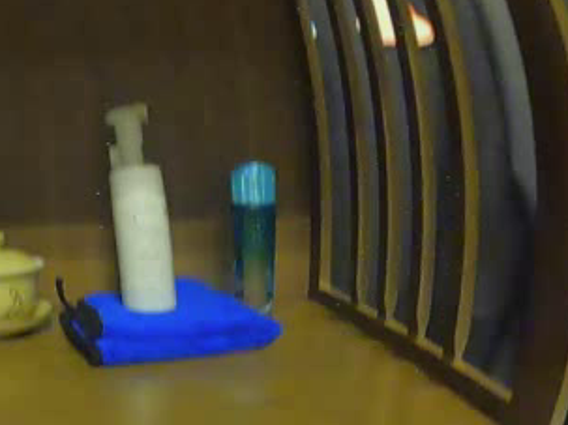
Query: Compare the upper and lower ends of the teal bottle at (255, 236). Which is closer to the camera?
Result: Upper.
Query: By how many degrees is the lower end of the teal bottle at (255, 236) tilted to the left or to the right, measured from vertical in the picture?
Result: 0 degrees.
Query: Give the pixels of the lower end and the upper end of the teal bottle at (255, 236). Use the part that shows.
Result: (253, 312) and (252, 159)
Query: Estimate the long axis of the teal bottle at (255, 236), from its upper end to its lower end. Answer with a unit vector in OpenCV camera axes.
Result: [-0.02, 0.98, 0.21]
